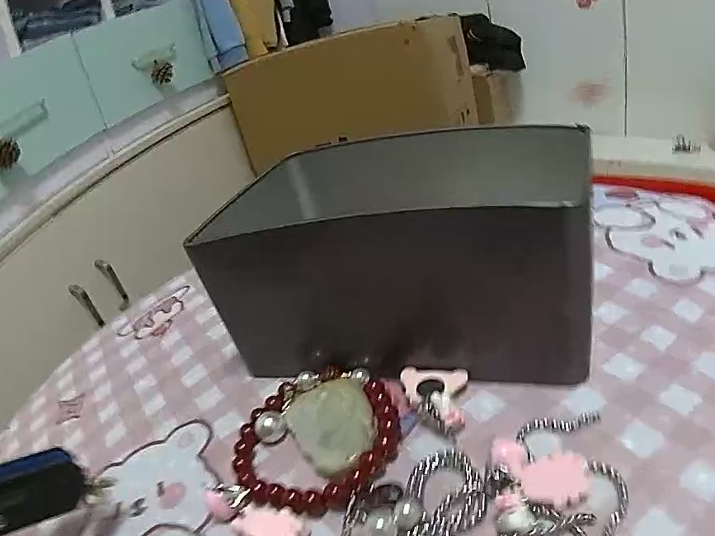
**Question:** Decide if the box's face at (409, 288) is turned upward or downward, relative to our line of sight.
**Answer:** downward

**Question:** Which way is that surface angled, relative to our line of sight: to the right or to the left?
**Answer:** to the left

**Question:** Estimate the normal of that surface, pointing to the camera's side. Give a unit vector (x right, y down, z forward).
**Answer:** x=-0.35, y=0.52, z=-0.78

